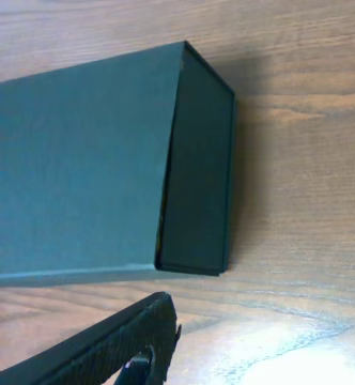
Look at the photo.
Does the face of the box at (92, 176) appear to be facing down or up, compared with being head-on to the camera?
Up.
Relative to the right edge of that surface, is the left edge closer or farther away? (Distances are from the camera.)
Farther away.
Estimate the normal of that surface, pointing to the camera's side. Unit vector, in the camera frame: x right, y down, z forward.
[-0.60, -0.29, -0.75]
